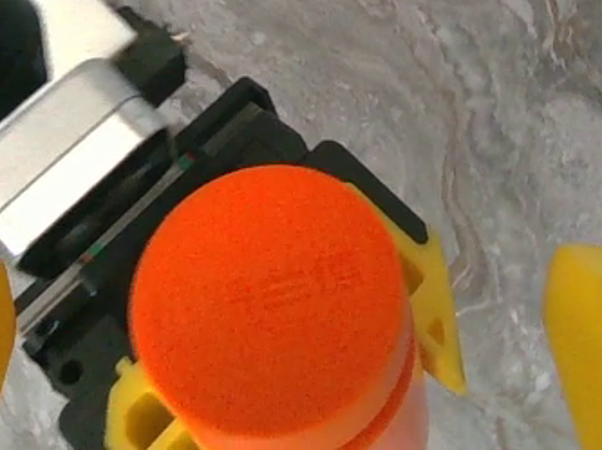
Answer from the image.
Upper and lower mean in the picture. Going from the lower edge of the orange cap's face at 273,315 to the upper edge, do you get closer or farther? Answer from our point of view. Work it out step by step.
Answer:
Normal (right, down, forward): (-0.08, -0.44, -0.90)
Result: farther
